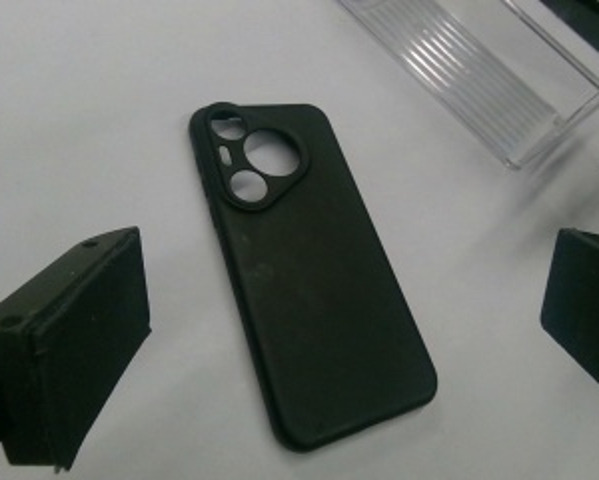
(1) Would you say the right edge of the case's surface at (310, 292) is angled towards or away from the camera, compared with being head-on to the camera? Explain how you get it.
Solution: Normal (right, down, forward): (0.31, -0.43, -0.85)
Result: Away from the camera.
